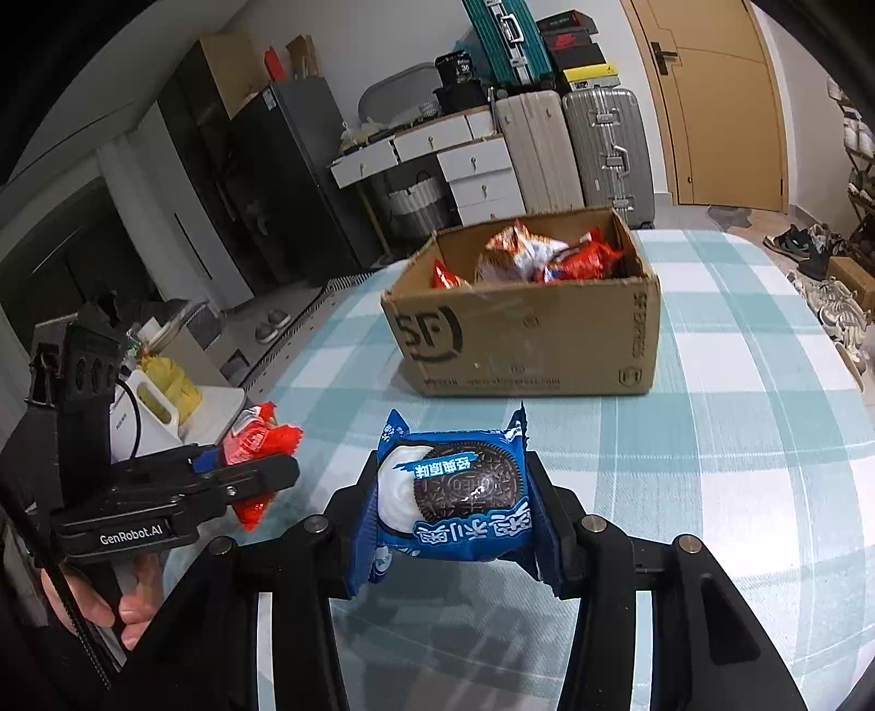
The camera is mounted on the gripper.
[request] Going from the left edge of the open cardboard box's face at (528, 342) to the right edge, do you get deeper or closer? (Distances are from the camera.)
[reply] Closer
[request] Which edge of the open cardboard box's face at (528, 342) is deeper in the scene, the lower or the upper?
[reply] The lower edge
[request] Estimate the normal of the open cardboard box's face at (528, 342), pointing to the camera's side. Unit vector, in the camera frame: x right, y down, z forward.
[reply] x=-0.32, y=0.65, z=-0.69
